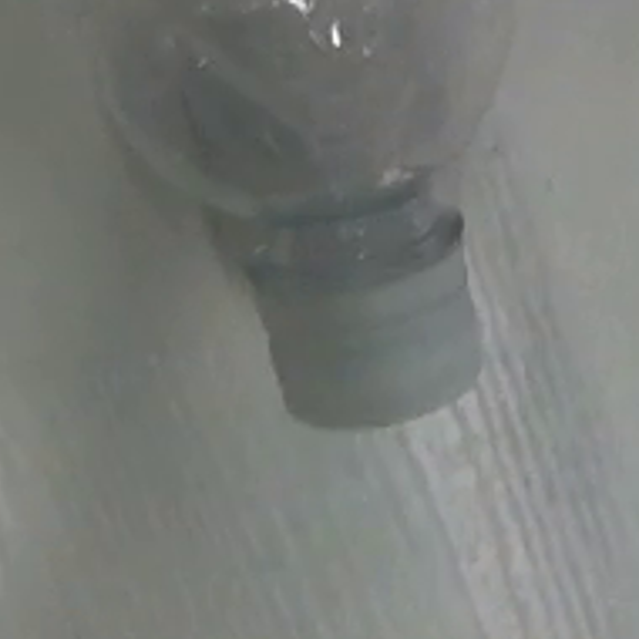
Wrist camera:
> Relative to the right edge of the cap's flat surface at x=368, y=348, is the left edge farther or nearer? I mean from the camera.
nearer
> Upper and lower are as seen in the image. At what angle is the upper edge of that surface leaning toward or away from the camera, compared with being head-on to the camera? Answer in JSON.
{"direction": "toward", "degrees": 18}
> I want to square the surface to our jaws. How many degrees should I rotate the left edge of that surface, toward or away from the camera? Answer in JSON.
{"turn": "away", "degrees": 8}
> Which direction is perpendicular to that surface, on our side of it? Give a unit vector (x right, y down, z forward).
x=0.13, y=0.28, z=-0.95
